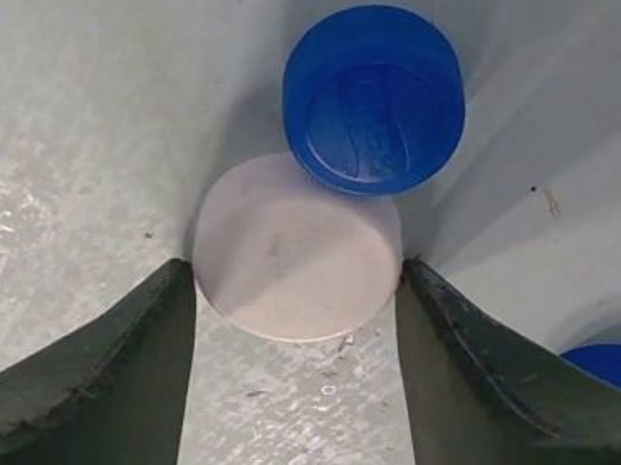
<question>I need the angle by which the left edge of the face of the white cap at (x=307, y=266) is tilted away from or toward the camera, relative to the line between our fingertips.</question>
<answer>1 deg away from the camera.</answer>
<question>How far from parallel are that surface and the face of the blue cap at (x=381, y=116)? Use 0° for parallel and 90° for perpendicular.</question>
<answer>4 deg.</answer>
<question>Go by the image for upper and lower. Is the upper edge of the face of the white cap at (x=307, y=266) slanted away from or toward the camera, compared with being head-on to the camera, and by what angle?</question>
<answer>33 deg toward the camera.</answer>
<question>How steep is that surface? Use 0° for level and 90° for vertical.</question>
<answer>10 deg.</answer>
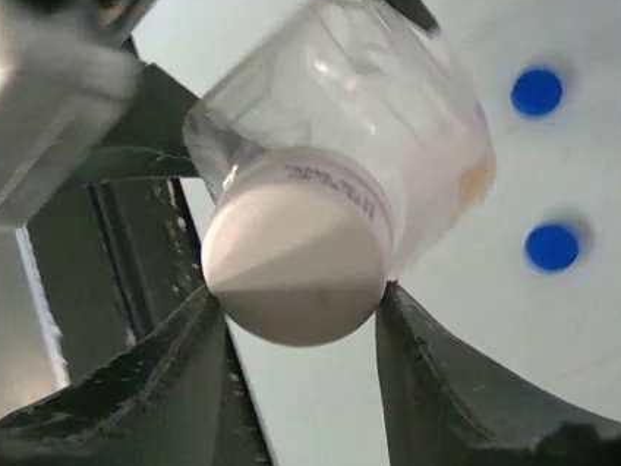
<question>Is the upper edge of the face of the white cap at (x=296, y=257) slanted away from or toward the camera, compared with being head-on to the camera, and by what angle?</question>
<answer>19 deg toward the camera.</answer>
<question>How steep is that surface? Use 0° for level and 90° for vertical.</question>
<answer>24 deg.</answer>
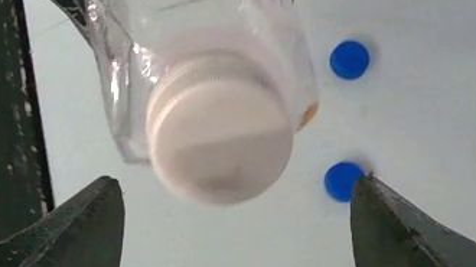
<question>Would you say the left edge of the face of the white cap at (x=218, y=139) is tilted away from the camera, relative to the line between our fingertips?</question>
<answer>No.</answer>
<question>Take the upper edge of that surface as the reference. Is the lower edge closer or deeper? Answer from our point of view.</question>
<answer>Deeper.</answer>
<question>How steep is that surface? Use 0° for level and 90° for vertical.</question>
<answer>40 deg.</answer>
